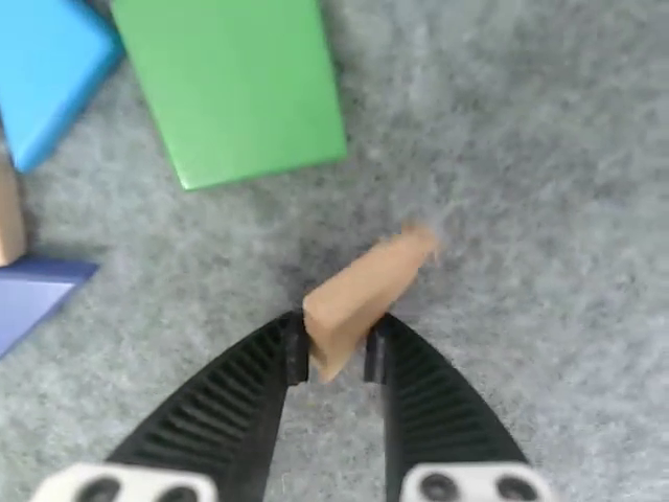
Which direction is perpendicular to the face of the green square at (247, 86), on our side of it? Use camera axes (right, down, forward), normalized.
x=0.03, y=0.39, z=-0.92
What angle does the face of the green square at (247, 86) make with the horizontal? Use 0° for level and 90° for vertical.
2°.
